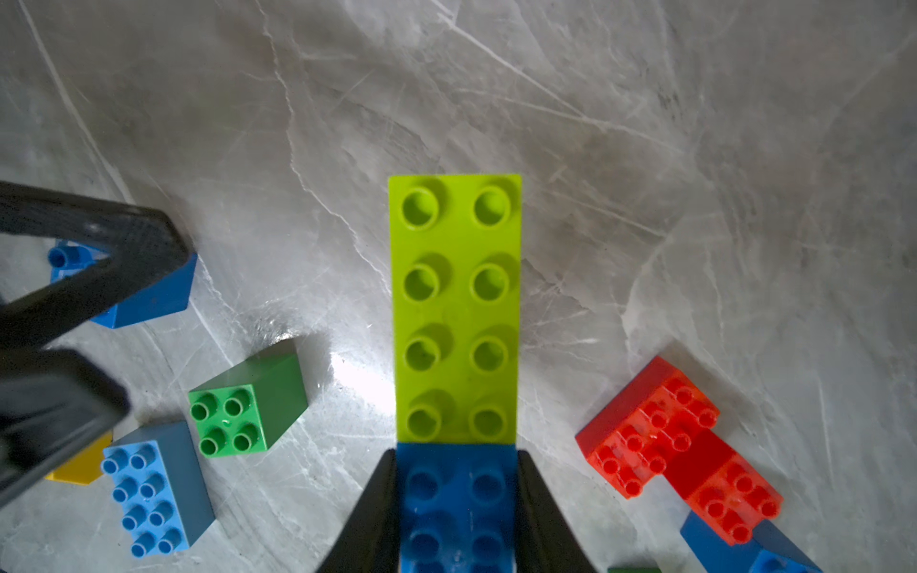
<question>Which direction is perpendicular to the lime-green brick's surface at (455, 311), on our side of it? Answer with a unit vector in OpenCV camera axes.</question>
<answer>(0.00, 0.13, -0.99)</answer>
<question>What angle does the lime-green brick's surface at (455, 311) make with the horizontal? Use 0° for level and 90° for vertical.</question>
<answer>2°</answer>
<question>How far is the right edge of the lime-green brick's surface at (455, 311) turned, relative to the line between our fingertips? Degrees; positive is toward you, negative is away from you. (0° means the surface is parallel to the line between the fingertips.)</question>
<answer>0</answer>
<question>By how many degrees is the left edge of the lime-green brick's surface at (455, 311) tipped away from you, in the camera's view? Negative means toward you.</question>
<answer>0</answer>
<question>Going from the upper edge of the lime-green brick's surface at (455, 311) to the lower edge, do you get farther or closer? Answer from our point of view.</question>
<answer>farther</answer>
